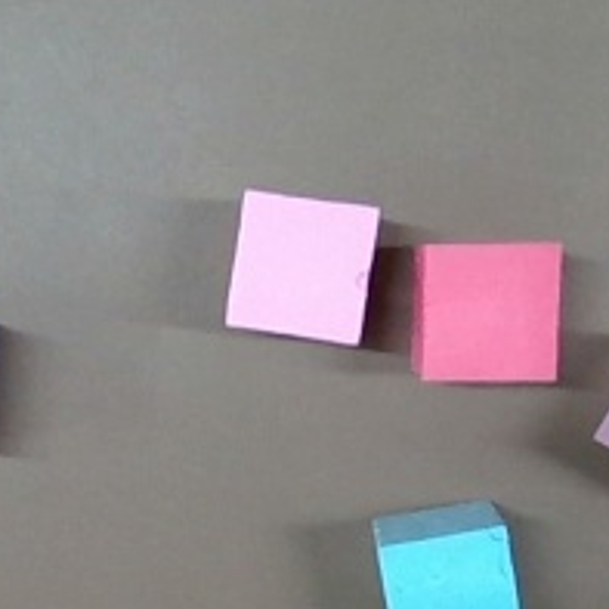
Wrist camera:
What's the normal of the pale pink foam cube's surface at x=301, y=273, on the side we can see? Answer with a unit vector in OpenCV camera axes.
[0.01, 0.02, -1.00]
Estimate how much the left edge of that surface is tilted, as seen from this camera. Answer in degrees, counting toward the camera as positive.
0
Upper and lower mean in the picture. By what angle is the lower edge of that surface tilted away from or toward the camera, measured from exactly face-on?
0 deg.
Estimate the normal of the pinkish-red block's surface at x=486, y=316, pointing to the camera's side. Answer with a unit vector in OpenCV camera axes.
[-0.01, 0.03, -1.00]
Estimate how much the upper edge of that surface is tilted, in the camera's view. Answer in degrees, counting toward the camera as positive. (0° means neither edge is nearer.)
2
